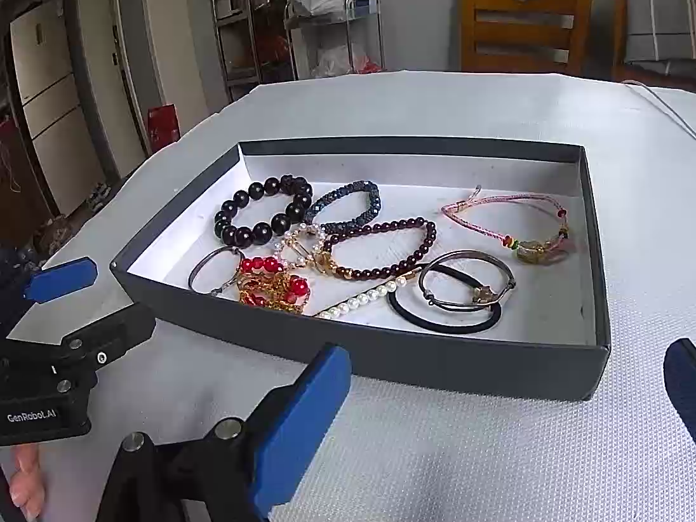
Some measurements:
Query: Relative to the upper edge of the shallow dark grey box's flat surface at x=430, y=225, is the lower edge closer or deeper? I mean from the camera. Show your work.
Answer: Normal (right, down, forward): (-0.22, -0.74, -0.64)
Result: Closer.
